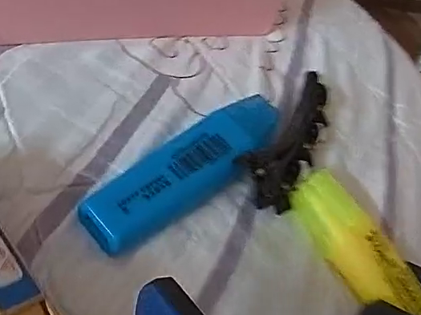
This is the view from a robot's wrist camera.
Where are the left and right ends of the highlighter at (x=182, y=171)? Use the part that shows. (x=89, y=237) and (x=270, y=101)
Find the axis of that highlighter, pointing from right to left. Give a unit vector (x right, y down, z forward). x=-0.61, y=0.45, z=-0.65
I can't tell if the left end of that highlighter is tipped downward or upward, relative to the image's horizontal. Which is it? downward
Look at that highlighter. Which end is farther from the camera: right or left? the right end
